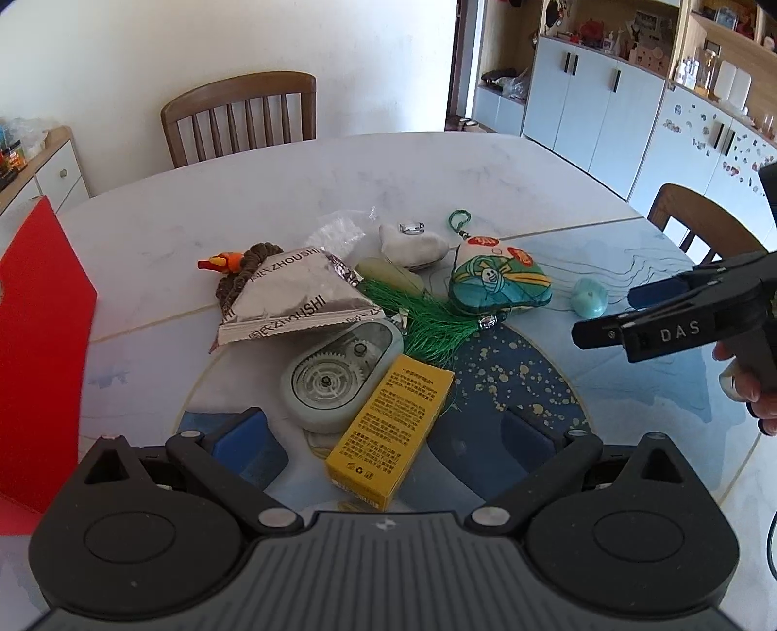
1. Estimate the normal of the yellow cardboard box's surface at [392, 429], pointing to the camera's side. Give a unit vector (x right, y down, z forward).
[0.06, -0.67, -0.74]
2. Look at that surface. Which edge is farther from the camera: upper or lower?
The upper edge.
